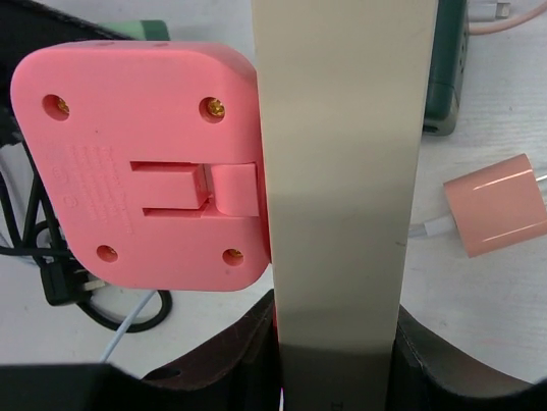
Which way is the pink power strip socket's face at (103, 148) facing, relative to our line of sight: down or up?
down
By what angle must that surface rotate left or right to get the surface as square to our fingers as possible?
turn it right by 2 degrees
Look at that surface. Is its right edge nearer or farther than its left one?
nearer
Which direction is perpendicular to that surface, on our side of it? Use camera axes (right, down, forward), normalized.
x=-0.16, y=0.44, z=-0.88
